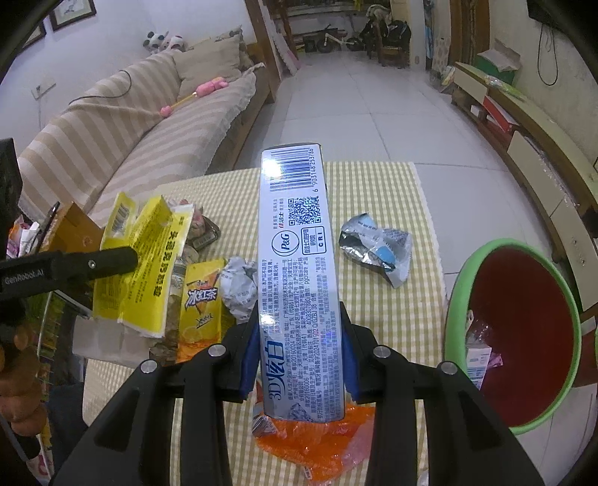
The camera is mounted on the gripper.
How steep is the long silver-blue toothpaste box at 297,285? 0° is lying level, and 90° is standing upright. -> 10°.
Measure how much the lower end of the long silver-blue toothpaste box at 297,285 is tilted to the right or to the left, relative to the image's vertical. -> Right by 3°.
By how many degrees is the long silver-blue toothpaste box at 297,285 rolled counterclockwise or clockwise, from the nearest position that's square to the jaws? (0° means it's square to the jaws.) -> CCW by 3°.
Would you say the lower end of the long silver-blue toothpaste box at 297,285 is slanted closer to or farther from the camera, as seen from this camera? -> Closer.
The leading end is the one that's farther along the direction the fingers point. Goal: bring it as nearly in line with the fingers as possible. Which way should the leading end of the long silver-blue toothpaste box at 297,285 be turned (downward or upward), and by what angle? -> Turn it down by 54°.
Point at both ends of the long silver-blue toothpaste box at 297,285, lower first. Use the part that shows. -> 304,425 and 291,143
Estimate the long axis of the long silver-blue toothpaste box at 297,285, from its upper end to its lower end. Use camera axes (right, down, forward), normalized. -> x=0.05, y=0.91, z=-0.40
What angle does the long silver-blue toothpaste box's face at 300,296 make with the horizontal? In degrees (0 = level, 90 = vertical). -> 11°.
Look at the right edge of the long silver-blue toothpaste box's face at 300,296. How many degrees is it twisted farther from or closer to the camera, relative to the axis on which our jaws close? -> Closer by 9°.
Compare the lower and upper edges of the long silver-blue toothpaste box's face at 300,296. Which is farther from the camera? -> Upper.
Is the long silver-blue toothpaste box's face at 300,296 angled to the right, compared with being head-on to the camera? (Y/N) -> N
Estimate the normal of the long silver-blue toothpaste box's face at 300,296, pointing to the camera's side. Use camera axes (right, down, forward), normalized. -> x=-0.15, y=-0.39, z=-0.91
